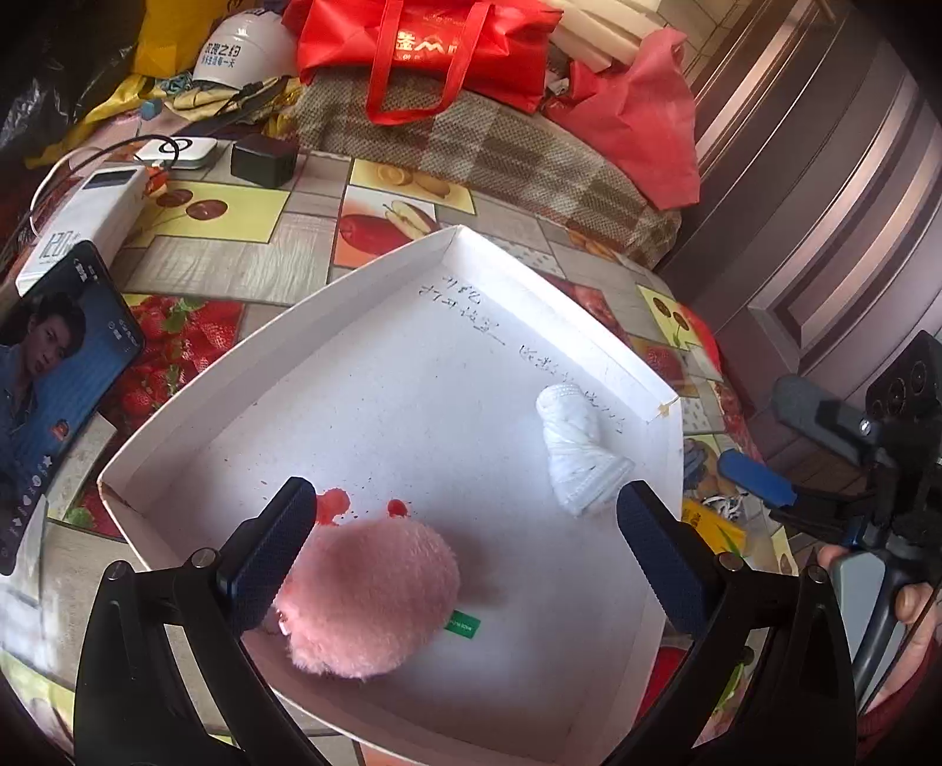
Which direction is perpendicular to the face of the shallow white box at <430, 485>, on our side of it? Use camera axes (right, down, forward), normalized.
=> [0.43, -0.55, -0.72]
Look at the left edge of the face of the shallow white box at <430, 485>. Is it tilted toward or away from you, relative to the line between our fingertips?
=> Toward me
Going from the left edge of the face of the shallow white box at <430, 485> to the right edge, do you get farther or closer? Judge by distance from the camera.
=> Farther
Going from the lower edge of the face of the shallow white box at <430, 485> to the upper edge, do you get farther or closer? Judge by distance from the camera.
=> Farther
